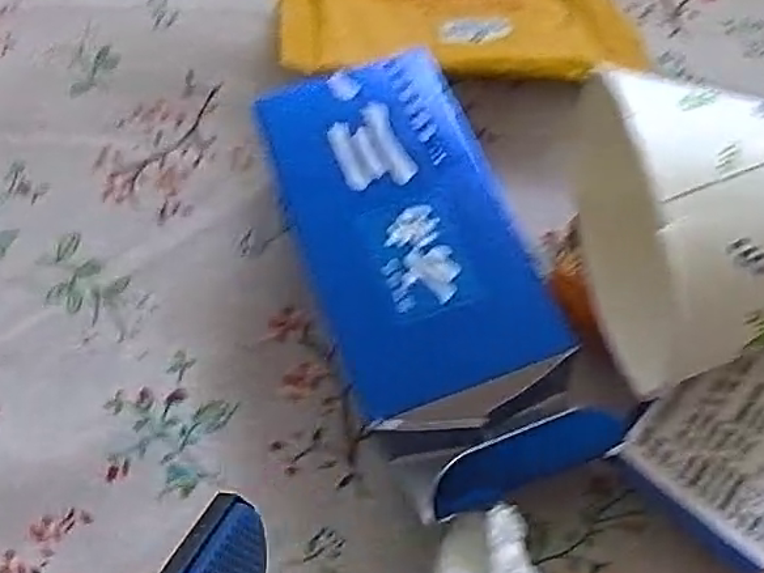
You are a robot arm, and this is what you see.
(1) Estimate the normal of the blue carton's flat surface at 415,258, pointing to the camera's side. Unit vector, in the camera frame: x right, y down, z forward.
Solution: [0.01, -0.46, -0.89]
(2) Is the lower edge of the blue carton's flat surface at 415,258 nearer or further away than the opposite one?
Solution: Nearer
